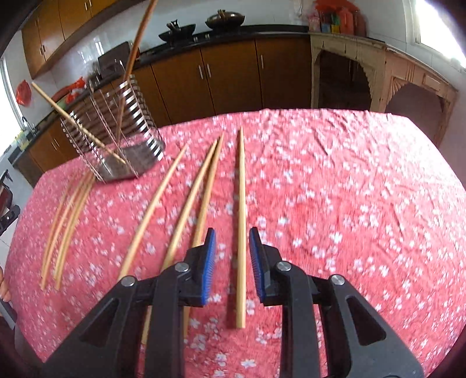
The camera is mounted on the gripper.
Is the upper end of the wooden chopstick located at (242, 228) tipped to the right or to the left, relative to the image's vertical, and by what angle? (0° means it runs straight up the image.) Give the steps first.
Ends: upper (241, 127); lower (240, 328)
Result: 0°
